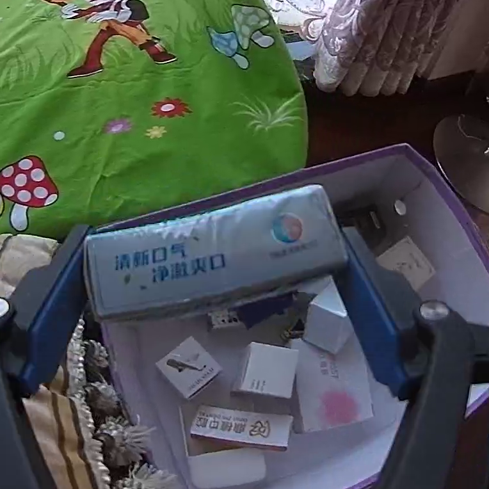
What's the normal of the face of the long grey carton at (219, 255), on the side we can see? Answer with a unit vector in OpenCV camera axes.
x=0.08, y=-0.13, z=-0.99
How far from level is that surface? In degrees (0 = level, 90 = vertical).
18 degrees
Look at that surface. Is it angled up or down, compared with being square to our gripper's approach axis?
up
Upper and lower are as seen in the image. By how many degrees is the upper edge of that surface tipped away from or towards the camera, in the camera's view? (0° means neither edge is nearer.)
away from the camera by 6 degrees
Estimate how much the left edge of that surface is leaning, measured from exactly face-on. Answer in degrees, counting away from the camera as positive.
-1
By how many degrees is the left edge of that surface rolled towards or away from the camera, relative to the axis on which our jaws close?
towards the camera by 1 degree
